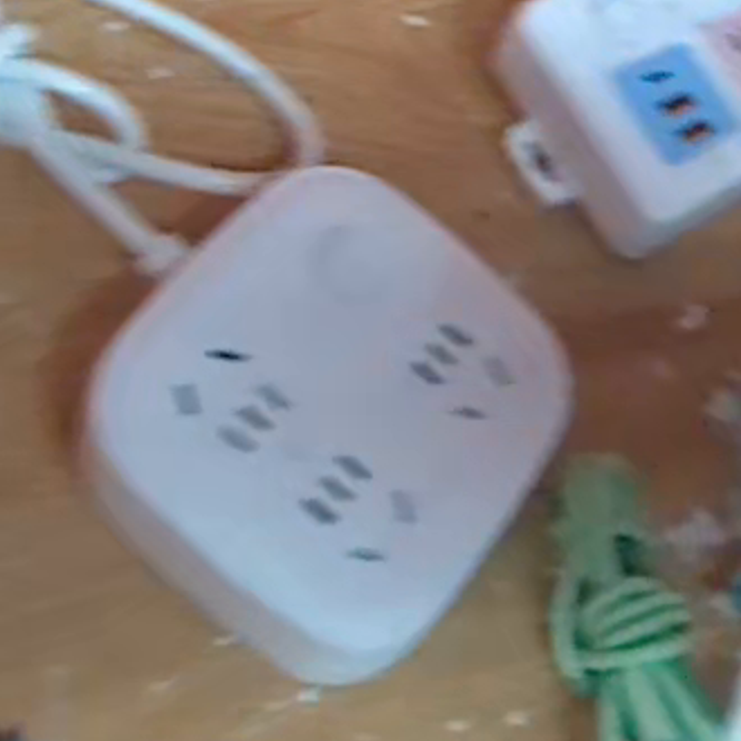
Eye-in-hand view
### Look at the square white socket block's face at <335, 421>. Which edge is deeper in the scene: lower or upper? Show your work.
Normal (right, down, forward): (0.26, -0.38, -0.89)
Result: Upper

